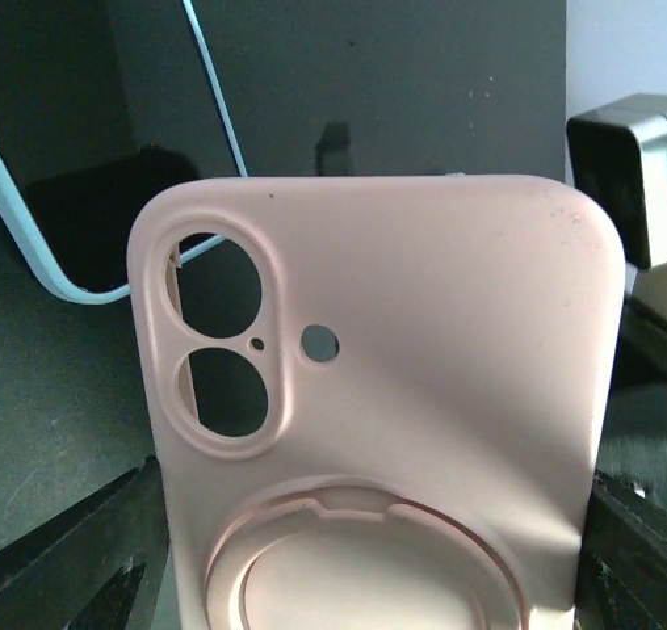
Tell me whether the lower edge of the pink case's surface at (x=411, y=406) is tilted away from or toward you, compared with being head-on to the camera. Away
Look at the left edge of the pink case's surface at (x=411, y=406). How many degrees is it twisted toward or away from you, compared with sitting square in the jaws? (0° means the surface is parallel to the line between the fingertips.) Away by 4 degrees
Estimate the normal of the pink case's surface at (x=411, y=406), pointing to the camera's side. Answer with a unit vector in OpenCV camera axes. [-0.14, 0.23, -0.96]
